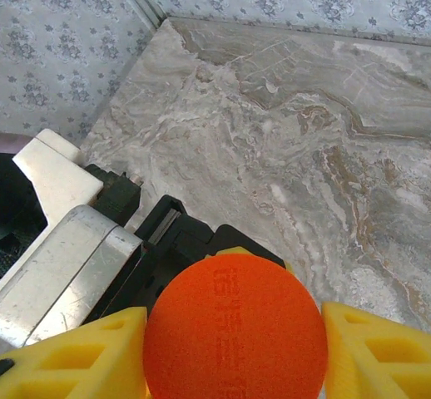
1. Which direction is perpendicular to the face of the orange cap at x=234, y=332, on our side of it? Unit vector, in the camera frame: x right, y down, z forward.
x=-0.06, y=-0.40, z=-0.91
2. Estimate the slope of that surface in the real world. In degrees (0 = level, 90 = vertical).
23°
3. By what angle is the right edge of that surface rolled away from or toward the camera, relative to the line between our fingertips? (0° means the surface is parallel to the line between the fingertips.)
0°
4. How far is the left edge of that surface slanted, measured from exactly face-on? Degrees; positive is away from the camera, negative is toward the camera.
0
